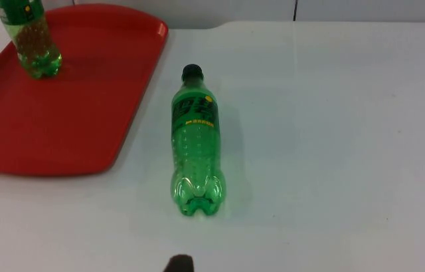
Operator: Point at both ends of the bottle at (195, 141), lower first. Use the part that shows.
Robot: (197, 215) and (193, 64)
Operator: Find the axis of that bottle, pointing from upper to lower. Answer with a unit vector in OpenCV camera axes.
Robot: (0.04, 0.78, -0.62)
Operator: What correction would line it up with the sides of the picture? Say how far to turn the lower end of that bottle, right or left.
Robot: Turn it left by 2 deg
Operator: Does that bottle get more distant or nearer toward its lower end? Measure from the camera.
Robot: Nearer
